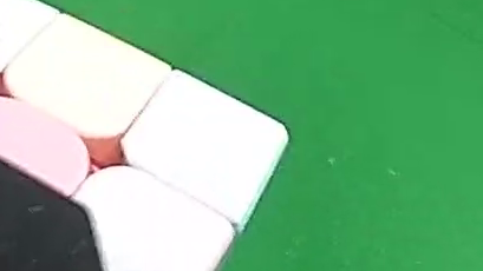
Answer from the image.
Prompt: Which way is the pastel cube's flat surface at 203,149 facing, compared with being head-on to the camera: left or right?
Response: Right

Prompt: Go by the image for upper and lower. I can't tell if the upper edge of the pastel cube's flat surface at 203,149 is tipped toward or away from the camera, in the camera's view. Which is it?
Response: Away

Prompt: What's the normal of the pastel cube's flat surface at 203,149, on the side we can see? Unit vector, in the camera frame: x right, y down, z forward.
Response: (0.30, -0.54, -0.79)

